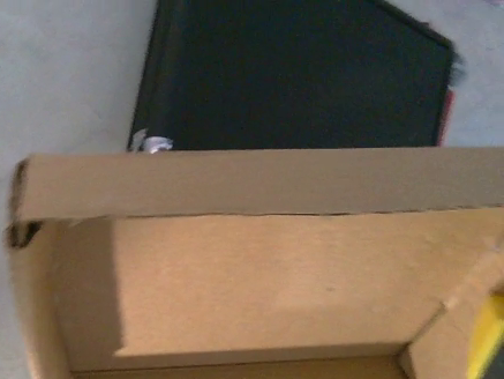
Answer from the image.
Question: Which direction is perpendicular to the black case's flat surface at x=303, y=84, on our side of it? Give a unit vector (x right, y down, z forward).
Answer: [0.60, -0.11, -0.79]

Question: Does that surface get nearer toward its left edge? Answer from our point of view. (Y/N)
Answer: Y

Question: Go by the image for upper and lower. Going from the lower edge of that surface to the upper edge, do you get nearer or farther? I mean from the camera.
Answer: farther

